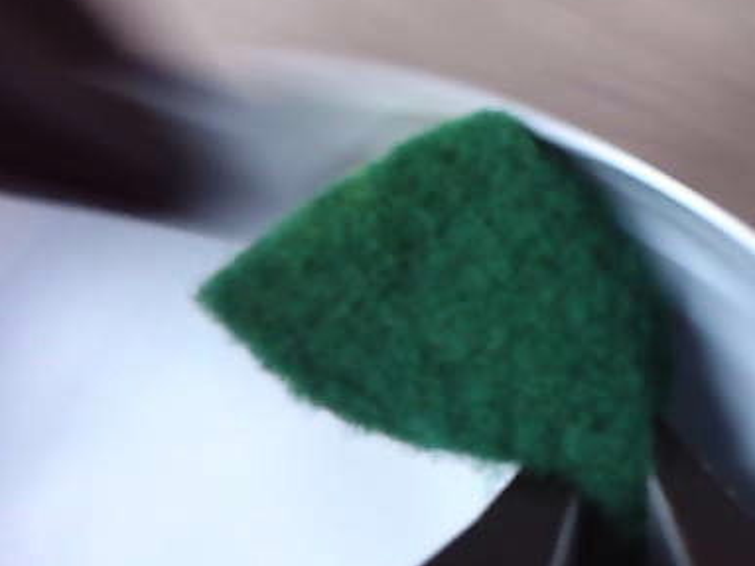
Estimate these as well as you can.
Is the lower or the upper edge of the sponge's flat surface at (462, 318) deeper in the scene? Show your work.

Normal (right, down, forward): [-0.19, -0.30, -0.94]
Result: upper

